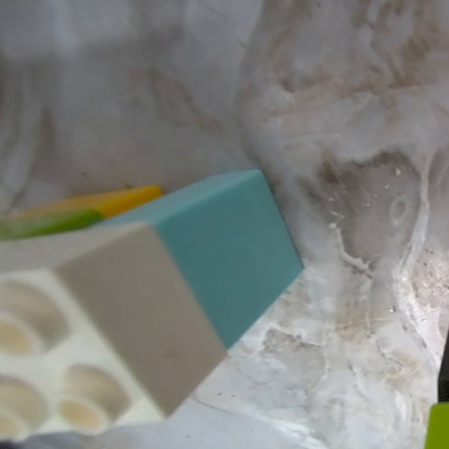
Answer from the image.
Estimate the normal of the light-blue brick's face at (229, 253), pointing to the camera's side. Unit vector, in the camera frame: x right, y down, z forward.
(0.73, -0.11, -0.67)
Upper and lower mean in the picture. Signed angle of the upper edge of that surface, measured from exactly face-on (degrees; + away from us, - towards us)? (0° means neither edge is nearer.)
7
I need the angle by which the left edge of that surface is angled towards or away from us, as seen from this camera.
Towards us by 47°.
